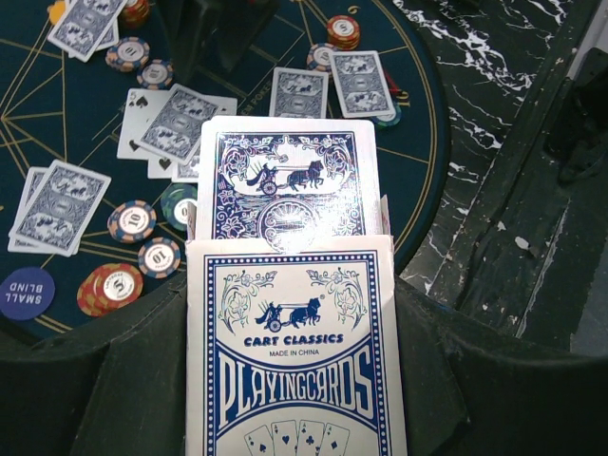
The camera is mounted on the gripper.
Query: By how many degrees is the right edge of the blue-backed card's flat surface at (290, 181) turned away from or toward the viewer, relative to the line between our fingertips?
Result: 1 degree away from the viewer
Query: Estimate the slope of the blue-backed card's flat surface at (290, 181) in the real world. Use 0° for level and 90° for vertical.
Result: 7 degrees
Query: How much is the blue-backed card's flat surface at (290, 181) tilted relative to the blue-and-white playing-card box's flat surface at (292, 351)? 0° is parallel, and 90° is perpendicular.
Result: 8 degrees
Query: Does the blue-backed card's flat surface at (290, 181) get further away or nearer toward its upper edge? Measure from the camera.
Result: further away
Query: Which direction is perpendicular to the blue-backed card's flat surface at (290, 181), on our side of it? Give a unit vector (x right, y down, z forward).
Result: (0.05, -0.39, -0.92)
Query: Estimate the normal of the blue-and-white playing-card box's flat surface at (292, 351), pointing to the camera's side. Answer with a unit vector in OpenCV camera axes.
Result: (0.03, -0.26, -0.96)
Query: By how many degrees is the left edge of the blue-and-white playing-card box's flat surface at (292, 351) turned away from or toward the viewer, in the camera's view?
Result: 0 degrees
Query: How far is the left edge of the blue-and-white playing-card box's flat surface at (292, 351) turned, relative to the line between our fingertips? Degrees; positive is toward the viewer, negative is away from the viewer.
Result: 0
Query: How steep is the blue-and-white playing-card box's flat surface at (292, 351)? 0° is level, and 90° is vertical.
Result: 7 degrees
